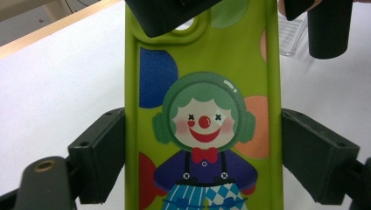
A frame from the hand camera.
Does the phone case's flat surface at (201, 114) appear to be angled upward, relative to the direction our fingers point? yes
